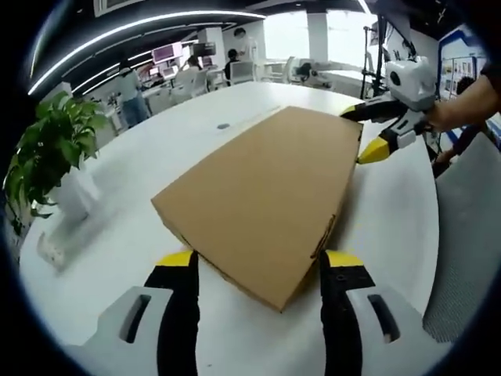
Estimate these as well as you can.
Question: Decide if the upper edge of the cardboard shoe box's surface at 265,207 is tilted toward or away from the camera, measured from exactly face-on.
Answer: away

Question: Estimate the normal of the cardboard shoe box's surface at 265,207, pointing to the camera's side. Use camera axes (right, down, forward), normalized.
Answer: x=-0.08, y=-0.69, z=-0.72

